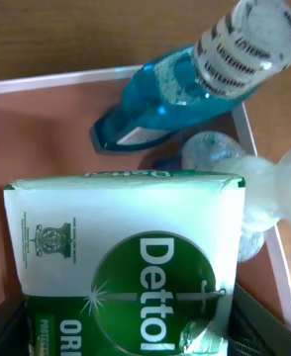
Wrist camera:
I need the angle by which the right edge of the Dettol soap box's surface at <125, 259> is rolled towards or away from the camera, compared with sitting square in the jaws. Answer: 2 degrees away
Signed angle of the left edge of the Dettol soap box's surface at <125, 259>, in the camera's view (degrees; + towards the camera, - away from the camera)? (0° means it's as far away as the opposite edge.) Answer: 1
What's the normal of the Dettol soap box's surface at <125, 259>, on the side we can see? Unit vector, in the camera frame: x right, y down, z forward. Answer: [0.07, -0.01, -1.00]
